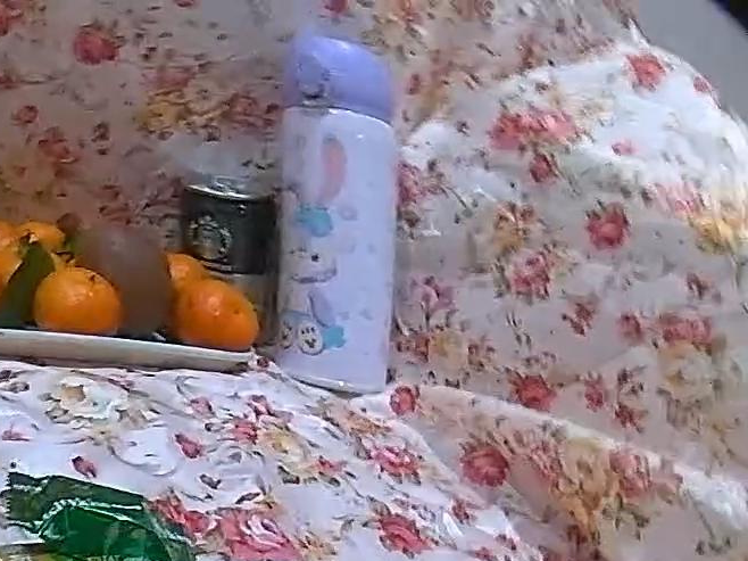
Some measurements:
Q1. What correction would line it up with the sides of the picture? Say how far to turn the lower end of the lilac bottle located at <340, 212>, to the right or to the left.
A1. Turn it 2 deg to the right

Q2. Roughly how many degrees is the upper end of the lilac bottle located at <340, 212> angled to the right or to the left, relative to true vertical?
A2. 11 deg to the left

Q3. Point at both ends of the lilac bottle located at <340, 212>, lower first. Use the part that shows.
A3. <328, 388> and <337, 37>

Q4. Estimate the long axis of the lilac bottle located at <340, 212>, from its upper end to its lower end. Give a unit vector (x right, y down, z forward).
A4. [-0.14, 0.99, 0.00]

